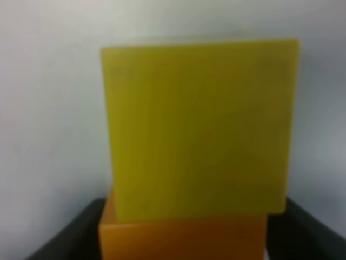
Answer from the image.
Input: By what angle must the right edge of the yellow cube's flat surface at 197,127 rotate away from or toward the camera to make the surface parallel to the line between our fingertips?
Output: Turn it toward the camera by 1 degree.
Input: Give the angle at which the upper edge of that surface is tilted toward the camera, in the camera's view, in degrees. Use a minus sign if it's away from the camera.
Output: 21
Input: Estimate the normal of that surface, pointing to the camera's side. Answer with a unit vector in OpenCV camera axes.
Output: x=0.05, y=0.36, z=-0.93
